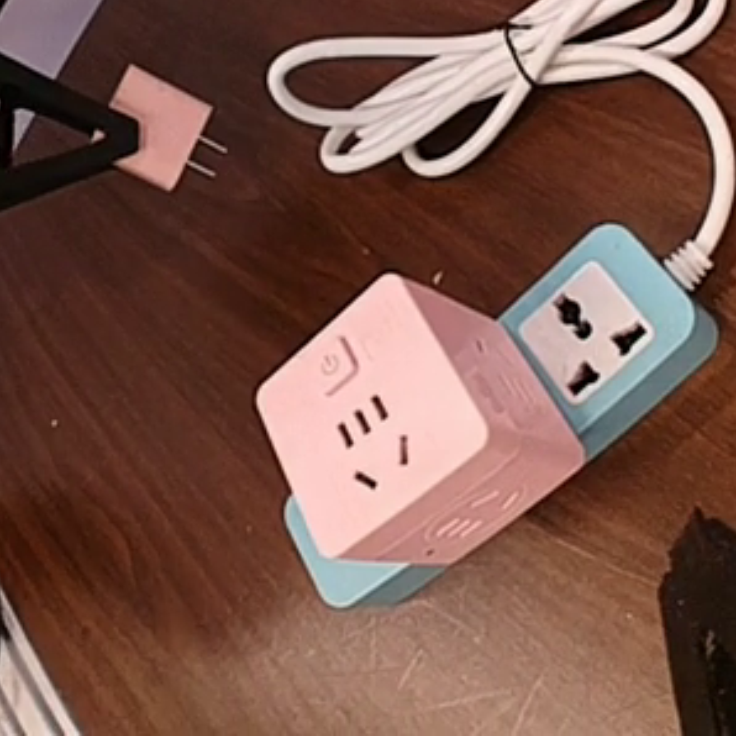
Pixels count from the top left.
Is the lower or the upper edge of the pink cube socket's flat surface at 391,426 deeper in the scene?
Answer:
Upper
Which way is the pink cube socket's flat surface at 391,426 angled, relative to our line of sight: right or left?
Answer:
Left
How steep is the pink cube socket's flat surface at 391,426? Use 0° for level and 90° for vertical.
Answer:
2 deg
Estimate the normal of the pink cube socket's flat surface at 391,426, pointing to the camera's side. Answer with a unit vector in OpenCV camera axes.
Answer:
(-0.58, -0.20, -0.79)
